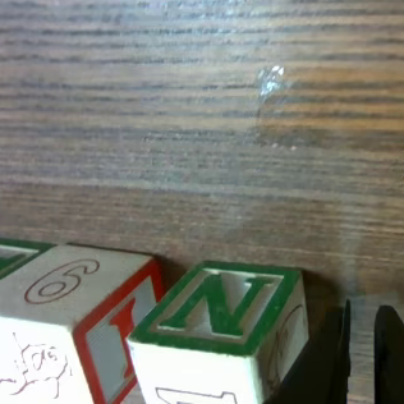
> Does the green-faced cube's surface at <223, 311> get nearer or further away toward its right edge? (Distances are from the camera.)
nearer
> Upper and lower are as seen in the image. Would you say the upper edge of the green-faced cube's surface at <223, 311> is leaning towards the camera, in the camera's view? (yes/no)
no
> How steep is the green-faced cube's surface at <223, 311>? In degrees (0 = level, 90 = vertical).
90 deg
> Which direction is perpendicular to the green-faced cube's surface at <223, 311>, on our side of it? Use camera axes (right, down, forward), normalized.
x=-0.16, y=-0.91, z=-0.39
